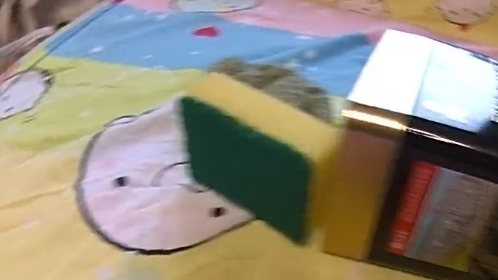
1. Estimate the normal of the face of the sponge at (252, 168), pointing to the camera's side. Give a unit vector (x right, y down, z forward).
[-0.69, 0.44, -0.57]
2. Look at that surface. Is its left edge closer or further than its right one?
Further.
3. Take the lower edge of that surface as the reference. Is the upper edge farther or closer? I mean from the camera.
Closer.
